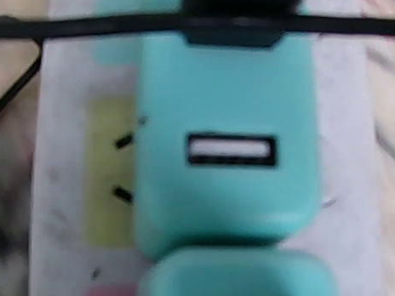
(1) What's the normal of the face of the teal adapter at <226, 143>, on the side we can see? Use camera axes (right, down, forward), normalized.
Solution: (0.10, -0.26, -0.96)
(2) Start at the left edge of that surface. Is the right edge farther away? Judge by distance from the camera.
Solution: Yes.
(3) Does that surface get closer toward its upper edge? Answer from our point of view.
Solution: No.
